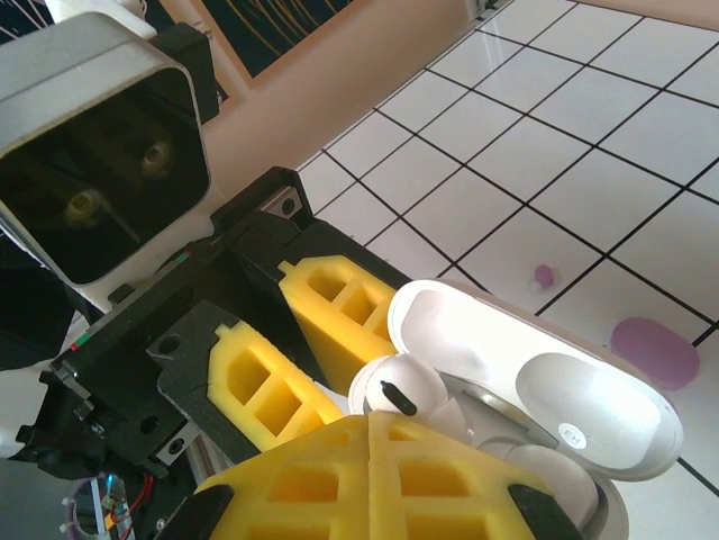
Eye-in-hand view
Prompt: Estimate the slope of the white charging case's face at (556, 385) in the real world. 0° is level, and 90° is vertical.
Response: 45 deg

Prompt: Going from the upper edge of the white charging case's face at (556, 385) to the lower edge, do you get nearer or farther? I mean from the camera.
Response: farther

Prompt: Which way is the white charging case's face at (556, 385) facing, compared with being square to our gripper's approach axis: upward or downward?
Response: up

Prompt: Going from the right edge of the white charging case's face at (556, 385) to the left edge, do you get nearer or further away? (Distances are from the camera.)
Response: further away

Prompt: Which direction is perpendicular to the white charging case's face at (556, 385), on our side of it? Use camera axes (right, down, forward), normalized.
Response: [-0.58, 0.20, -0.79]

